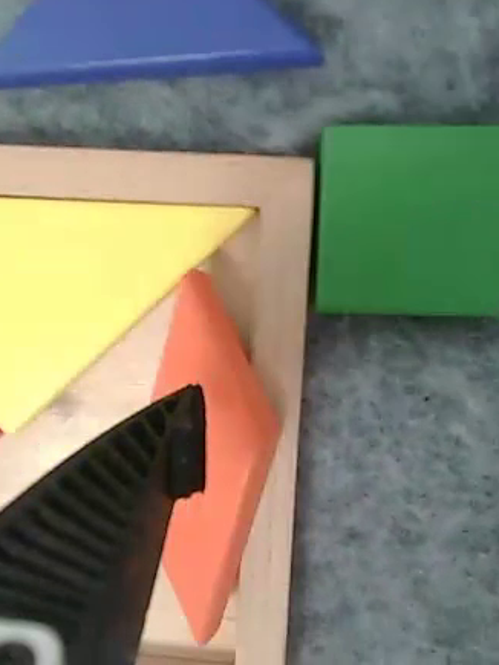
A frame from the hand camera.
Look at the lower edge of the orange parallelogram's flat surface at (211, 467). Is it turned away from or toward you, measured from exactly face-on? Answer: away from me
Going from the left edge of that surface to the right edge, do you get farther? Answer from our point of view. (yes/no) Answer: no
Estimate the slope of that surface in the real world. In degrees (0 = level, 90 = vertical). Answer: 34°
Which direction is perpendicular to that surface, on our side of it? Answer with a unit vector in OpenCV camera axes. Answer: [-0.65, 0.16, -0.74]
